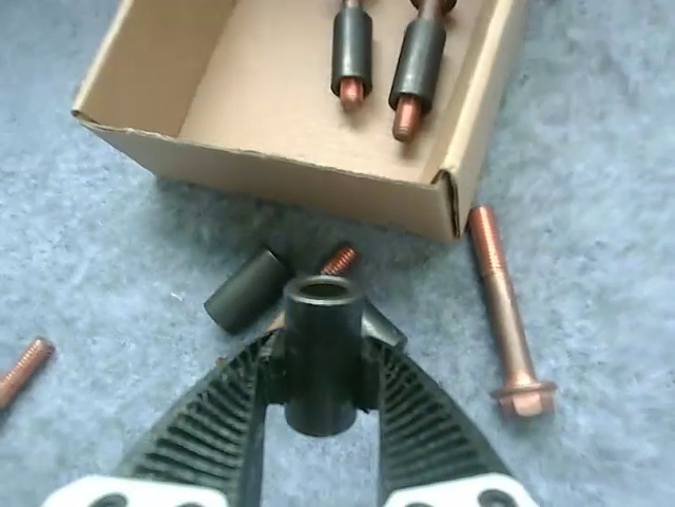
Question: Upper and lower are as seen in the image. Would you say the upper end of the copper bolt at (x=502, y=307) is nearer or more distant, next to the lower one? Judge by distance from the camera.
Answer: more distant

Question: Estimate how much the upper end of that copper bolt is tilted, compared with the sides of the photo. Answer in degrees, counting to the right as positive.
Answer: -13

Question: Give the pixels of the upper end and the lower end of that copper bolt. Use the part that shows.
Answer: (x=479, y=206) and (x=528, y=416)

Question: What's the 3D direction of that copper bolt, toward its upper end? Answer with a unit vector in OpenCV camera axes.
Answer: (-0.08, -0.91, 0.42)

